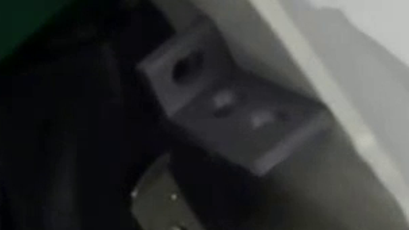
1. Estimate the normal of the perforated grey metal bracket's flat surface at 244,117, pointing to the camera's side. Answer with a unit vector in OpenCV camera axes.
(-0.27, -0.41, -0.87)
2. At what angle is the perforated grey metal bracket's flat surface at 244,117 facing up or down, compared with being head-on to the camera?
up by 25 degrees
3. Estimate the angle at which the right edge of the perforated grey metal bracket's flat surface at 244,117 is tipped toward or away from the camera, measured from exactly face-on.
toward the camera by 15 degrees
